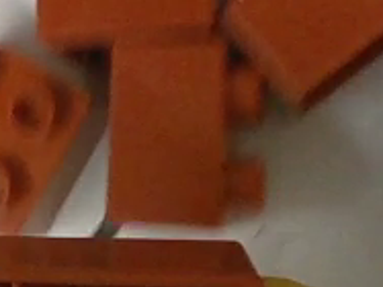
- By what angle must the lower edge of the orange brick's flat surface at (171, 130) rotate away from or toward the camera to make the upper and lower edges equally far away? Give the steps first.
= Normal (right, down, forward): [-0.13, 0.00, -0.99]
Result: turn it 1° away from the camera
